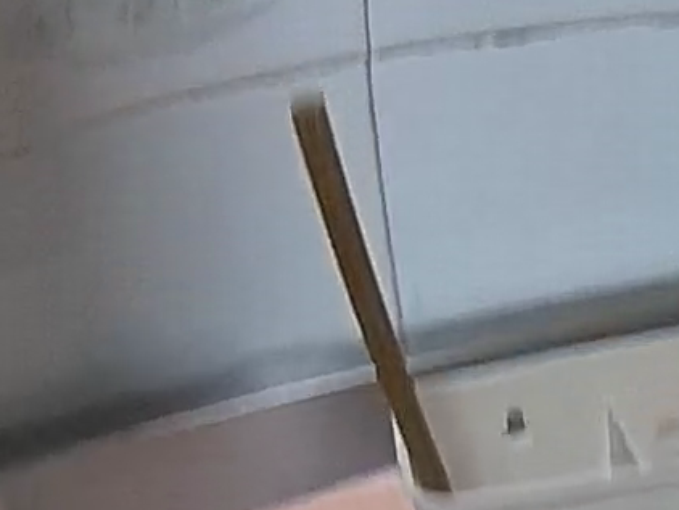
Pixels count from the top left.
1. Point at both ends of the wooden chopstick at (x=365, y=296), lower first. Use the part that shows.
(x=440, y=495) and (x=302, y=95)
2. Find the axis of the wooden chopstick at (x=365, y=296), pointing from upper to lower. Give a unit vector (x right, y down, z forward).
(0.32, 0.85, 0.42)
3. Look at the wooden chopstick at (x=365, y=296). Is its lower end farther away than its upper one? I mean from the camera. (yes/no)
Yes.
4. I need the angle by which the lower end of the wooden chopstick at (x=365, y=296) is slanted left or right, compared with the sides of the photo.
19 degrees right.
